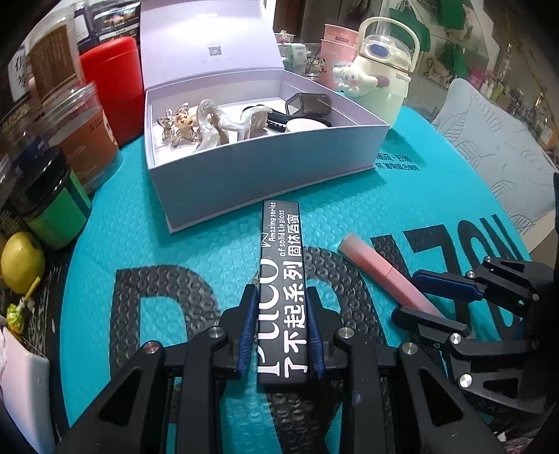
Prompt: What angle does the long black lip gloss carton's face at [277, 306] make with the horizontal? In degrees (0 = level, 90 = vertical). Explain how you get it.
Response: Normal (right, down, forward): (0.06, -0.62, -0.78)
Up: (0.10, -0.60, -0.79)
Result: 3 degrees

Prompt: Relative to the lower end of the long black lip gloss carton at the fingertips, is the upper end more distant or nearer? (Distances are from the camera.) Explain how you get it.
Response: Ends: upper [277, 200]; lower [286, 384]
Axis, lower to upper (right, down, forward): (-0.04, -0.78, 0.63)
Result: More distant

